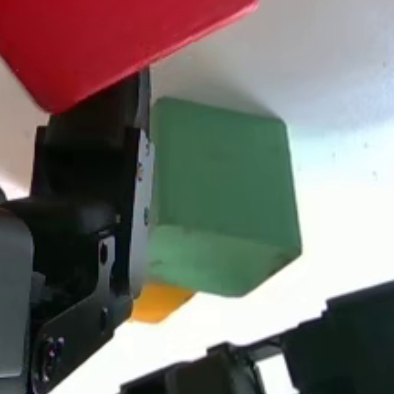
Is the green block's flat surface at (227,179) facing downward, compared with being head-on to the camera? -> no
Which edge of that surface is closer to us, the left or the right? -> left
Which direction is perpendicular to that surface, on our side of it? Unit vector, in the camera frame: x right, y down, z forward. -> [0.42, -0.40, -0.81]
